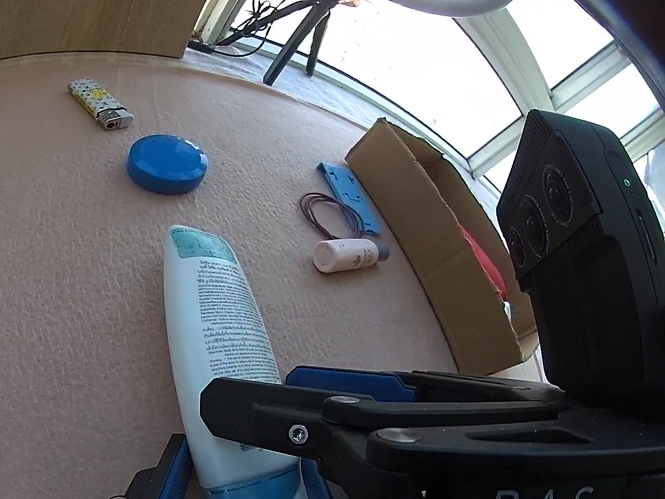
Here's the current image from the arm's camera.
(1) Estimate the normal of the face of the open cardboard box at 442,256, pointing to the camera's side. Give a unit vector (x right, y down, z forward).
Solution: [-0.71, 0.07, -0.70]
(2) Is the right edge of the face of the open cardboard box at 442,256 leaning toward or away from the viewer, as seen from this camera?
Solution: toward
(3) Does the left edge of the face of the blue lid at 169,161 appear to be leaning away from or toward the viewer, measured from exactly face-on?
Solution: toward
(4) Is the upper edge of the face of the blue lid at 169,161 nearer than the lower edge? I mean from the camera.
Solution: no
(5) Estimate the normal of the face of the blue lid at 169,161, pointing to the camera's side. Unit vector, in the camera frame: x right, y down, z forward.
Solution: [0.61, -0.54, -0.58]
